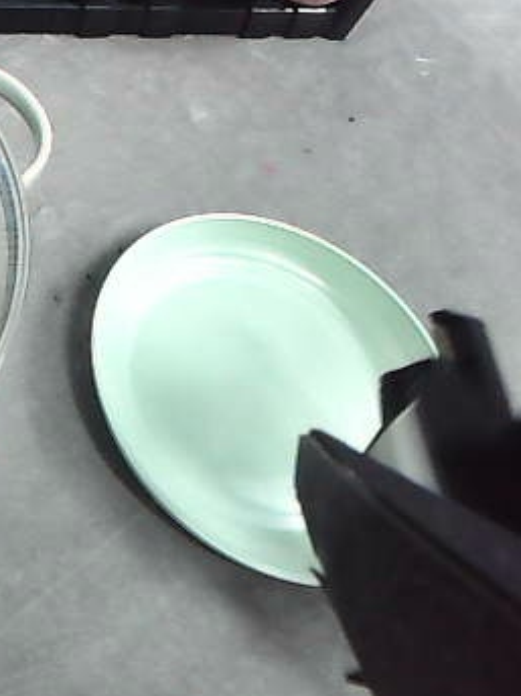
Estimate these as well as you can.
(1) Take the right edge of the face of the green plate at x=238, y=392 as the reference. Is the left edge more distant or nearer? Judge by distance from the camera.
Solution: Nearer
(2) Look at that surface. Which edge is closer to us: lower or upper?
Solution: Lower
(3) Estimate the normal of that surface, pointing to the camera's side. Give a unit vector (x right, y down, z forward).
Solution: [0.47, -0.47, -0.75]
